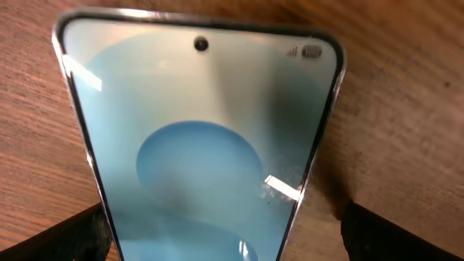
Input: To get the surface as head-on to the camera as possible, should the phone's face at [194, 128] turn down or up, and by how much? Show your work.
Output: Normal (right, down, forward): [0.02, 0.47, -0.88]
Result: turn it 28 degrees up
